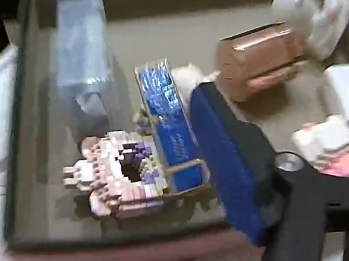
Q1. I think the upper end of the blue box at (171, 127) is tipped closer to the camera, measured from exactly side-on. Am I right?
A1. nope

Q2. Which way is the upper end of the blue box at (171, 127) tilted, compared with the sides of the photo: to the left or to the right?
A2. left

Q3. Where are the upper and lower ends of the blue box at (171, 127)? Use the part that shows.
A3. (152, 63) and (189, 191)

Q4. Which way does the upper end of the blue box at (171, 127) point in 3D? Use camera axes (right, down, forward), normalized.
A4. x=-0.27, y=-0.89, z=0.36

